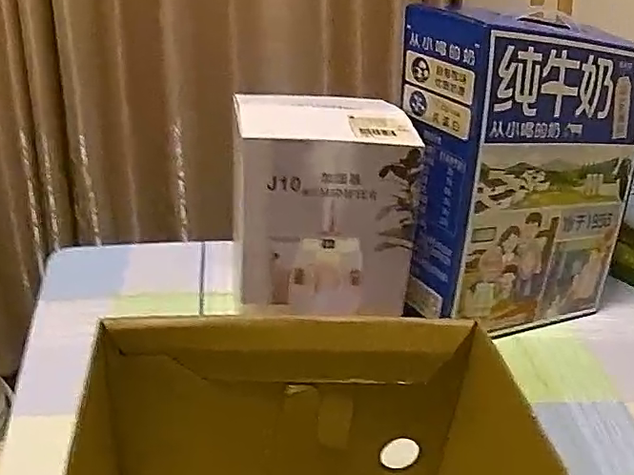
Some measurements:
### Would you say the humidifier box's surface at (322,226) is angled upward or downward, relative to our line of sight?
down

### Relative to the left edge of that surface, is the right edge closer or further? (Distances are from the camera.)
further

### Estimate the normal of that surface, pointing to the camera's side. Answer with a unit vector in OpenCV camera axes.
(0.14, 0.42, -0.90)

